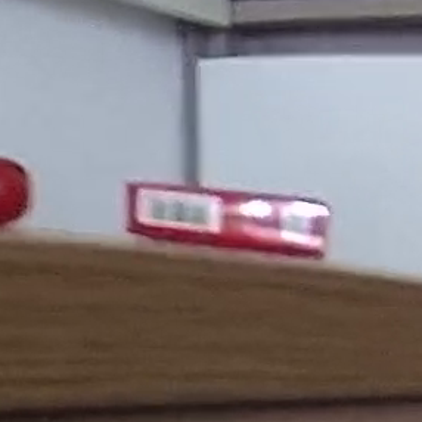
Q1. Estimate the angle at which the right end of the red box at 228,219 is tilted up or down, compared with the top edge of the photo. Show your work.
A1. Ends: right 329,231; left 126,209
Result: Down by 6°.

